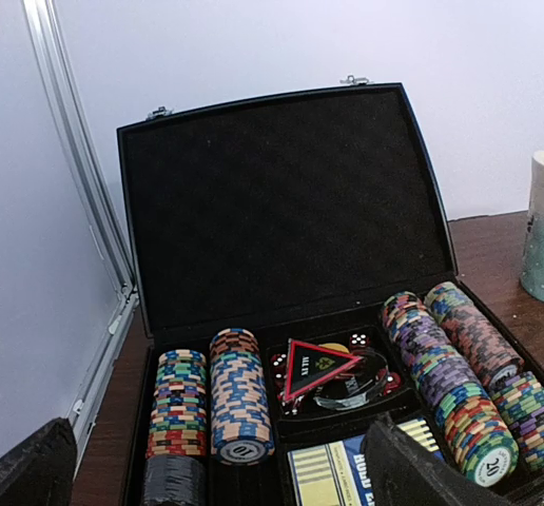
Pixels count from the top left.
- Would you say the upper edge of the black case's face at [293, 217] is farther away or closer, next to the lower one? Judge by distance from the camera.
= Farther away.
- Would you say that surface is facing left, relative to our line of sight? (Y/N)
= N
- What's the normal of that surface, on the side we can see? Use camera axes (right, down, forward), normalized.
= [0.10, -0.09, -0.99]
